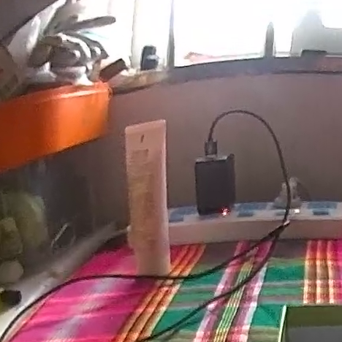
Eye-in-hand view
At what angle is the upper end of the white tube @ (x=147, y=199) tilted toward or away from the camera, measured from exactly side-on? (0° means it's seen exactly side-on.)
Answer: 7° toward
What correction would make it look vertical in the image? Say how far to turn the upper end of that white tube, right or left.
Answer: Turn it 2° right
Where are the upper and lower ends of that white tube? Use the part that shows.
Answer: (x=147, y=121) and (x=153, y=278)
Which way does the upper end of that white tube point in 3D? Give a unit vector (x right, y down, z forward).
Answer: (-0.07, -1.00, -0.06)
